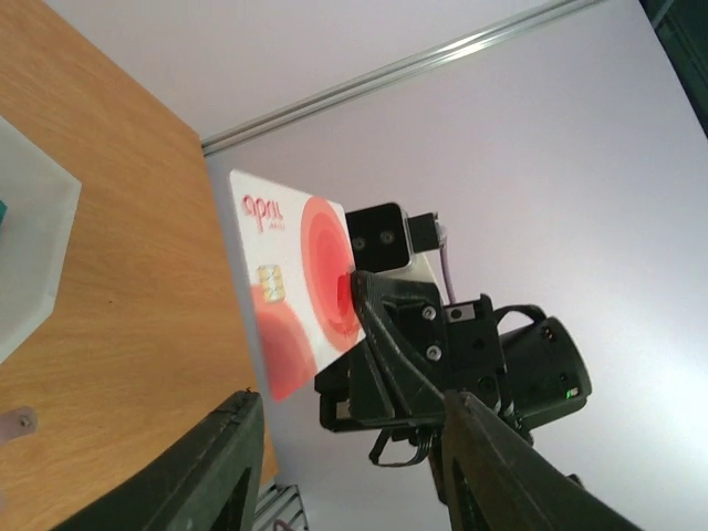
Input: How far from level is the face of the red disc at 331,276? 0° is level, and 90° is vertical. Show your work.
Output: Normal (right, down, forward): (0.95, -0.18, -0.27)
Up: (0.94, -0.32, -0.13)
Result: 11°
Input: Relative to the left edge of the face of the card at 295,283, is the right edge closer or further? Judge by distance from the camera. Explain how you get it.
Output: Normal (right, down, forward): (0.95, -0.18, -0.27)
Result: further
